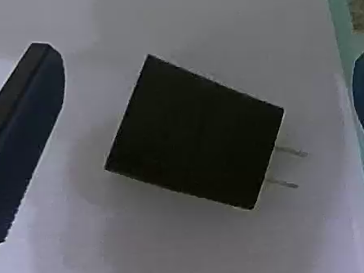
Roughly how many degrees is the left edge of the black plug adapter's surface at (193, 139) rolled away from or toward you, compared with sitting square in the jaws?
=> Toward me by 6 degrees
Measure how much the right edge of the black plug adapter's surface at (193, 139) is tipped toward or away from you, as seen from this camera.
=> Away from me by 6 degrees
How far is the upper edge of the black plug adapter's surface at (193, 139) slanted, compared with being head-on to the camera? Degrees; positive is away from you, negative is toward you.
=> 1
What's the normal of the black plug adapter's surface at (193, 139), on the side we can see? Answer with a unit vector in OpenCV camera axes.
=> x=0.07, y=-0.02, z=-1.00
